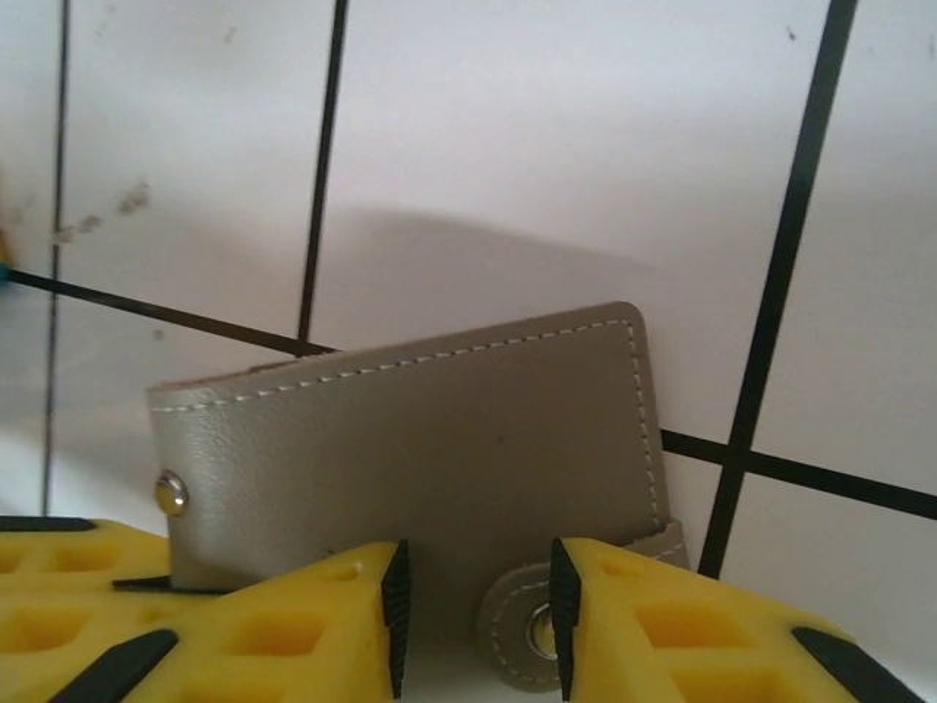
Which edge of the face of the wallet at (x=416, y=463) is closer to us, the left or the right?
the left edge

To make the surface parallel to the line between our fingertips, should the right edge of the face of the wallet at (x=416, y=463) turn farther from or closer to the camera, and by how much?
turn it closer to the camera by 16 degrees

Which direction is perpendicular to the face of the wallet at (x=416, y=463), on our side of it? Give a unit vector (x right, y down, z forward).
[0.26, 0.06, -0.96]

